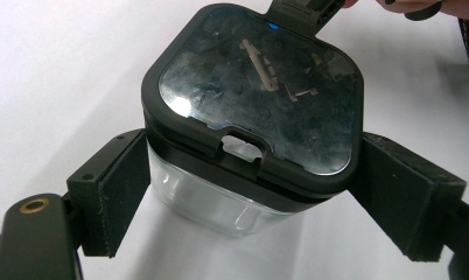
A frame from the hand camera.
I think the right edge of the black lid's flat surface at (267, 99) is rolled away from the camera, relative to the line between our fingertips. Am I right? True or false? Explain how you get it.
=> Normal (right, down, forward): [0.22, -0.49, -0.85]
Line between the fingertips: [1.00, 0.00, 0.05]
Result: true
